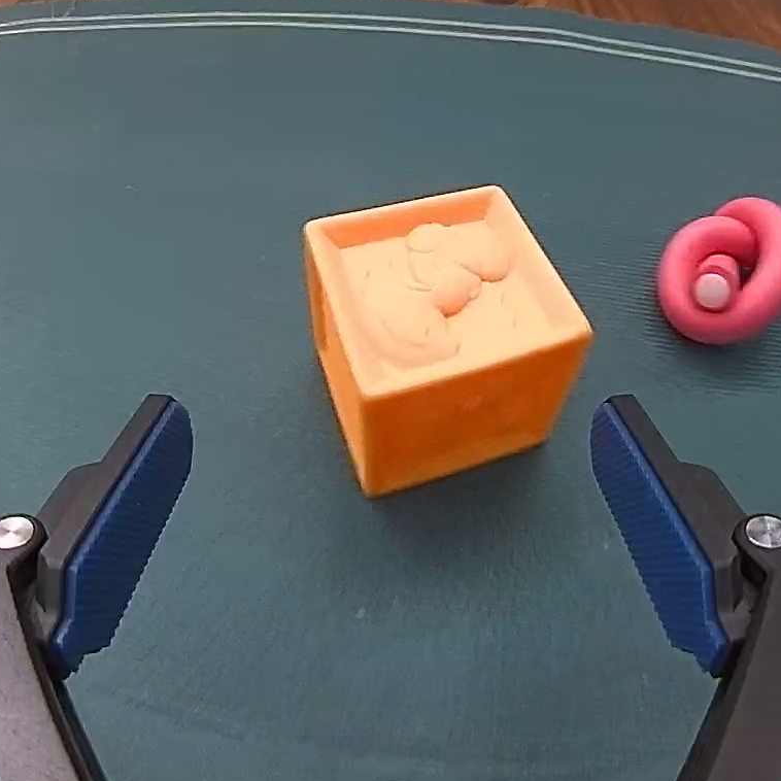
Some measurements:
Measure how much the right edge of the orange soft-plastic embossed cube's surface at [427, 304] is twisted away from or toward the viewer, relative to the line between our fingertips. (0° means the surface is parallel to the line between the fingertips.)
0 degrees.

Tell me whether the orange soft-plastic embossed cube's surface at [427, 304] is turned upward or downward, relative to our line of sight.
Up.

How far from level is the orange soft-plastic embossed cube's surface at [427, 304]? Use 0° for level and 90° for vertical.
1 degree.

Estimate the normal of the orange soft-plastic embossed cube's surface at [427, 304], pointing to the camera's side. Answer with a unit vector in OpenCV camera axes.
(0.01, -0.52, -0.85)

